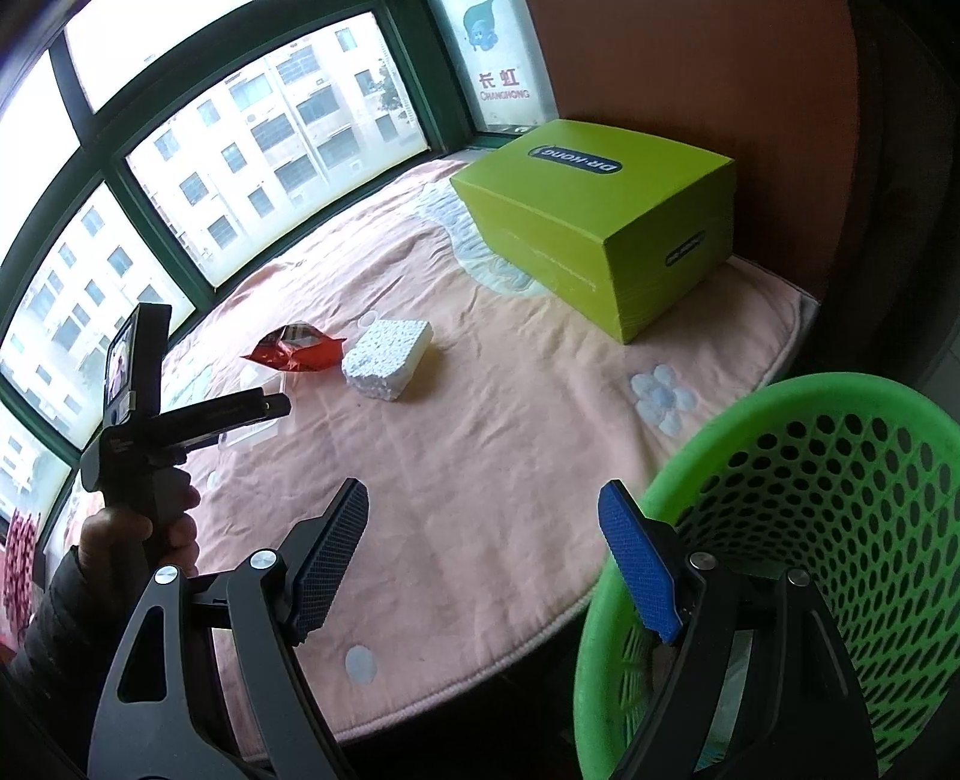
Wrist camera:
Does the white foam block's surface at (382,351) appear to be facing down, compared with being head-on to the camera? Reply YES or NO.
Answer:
NO
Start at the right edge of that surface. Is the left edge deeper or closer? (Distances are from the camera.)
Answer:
deeper
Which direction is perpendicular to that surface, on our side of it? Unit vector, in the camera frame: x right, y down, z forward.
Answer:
x=-0.28, y=-0.63, z=-0.73
